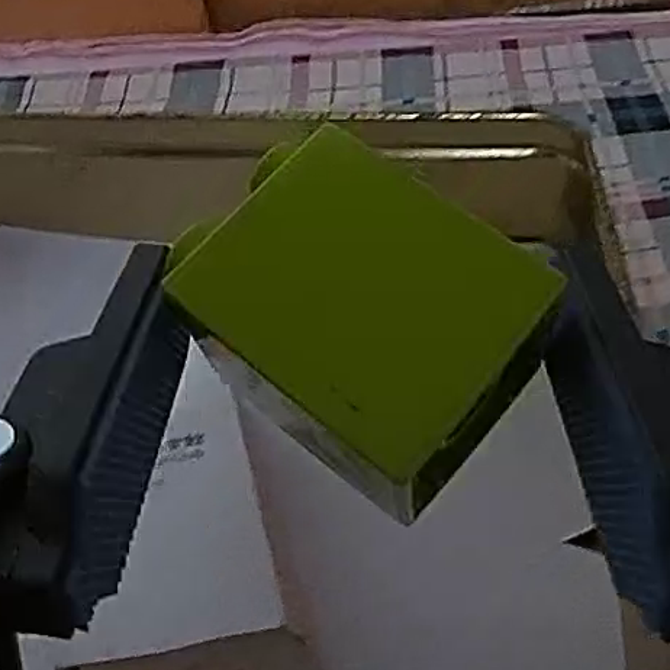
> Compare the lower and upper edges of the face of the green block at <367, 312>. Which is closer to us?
lower
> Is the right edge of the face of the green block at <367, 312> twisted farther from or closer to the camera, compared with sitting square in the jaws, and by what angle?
closer by 4 deg
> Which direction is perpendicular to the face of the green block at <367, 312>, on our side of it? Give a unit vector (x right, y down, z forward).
(-0.08, -0.30, -0.95)
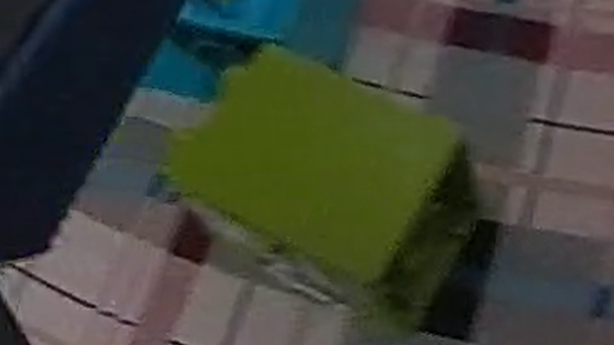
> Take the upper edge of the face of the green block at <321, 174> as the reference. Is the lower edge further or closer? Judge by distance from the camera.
closer
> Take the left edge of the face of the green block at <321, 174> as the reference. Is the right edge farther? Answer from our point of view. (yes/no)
no
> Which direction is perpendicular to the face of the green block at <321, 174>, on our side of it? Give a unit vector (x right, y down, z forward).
(-0.21, -0.43, -0.88)
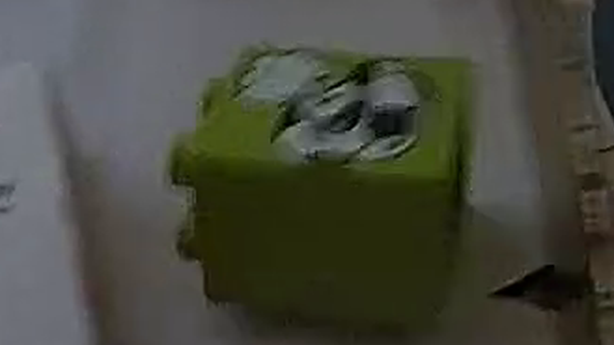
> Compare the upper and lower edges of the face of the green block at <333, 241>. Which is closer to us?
upper
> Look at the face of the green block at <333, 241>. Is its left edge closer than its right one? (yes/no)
no
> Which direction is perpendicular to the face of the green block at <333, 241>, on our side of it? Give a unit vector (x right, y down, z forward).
(-0.16, 0.68, -0.72)
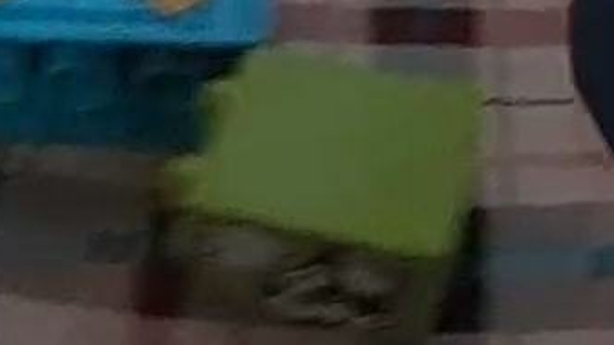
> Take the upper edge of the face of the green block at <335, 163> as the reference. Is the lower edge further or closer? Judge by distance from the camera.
closer
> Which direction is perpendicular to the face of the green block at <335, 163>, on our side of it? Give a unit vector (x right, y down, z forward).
(0.02, -0.54, -0.84)
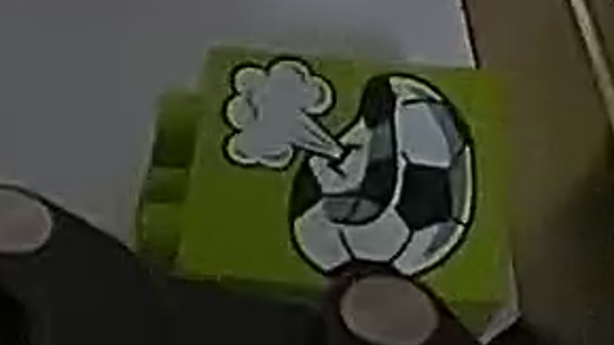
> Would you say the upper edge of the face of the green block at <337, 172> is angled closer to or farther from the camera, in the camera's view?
farther
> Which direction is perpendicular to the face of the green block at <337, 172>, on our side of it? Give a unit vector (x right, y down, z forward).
(0.19, -0.52, -0.83)
